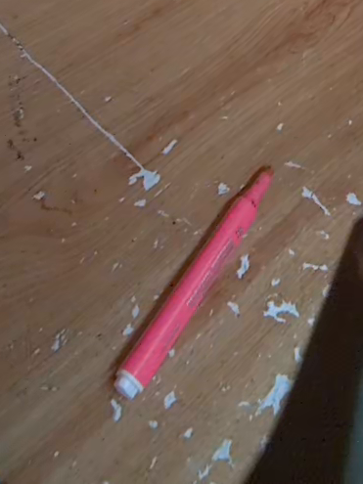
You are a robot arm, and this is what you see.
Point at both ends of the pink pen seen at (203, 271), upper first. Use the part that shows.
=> (271, 169) and (121, 393)
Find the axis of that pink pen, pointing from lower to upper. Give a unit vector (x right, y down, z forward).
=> (0.58, -0.75, 0.31)
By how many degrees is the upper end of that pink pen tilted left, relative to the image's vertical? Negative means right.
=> -34
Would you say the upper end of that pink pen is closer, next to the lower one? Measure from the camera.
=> No.
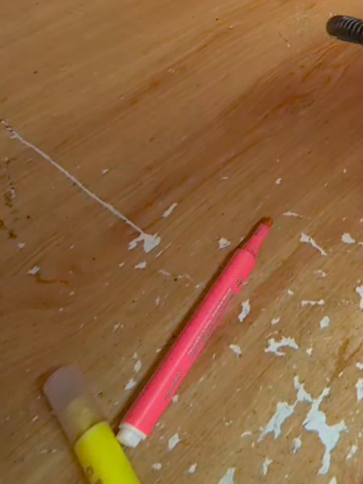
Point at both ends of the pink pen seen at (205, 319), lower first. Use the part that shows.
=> (123, 445) and (270, 218)
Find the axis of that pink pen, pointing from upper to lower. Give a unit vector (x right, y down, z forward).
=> (-0.55, 0.79, -0.28)
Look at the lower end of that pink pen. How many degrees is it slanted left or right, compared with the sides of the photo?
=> Left by 33°.
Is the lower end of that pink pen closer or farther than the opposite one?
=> Closer.
